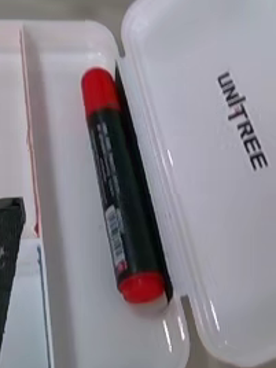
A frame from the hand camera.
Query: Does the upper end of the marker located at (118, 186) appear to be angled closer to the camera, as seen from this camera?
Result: no
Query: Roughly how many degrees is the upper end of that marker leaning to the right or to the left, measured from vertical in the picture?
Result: to the left by 12 deg
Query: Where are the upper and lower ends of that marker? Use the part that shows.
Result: (94, 68) and (142, 303)
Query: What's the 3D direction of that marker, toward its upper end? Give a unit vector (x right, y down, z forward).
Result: [-0.19, -0.81, 0.56]
